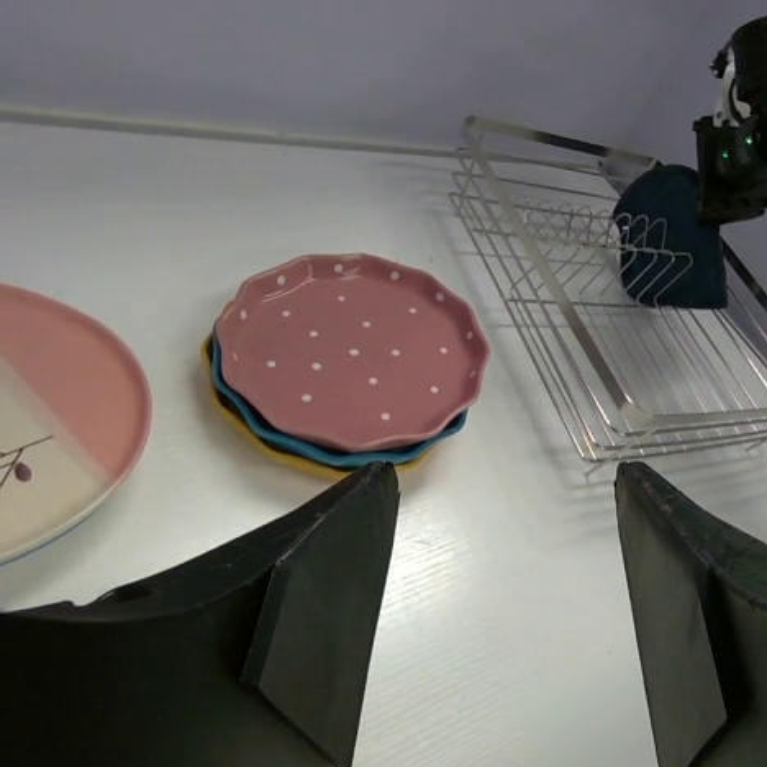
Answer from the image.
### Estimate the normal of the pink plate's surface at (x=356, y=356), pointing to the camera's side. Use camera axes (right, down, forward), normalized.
(0.13, -0.64, -0.76)

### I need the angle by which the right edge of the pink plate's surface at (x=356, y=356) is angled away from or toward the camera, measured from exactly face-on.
8° away from the camera

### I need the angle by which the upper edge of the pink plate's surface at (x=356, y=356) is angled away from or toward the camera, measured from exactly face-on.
43° away from the camera

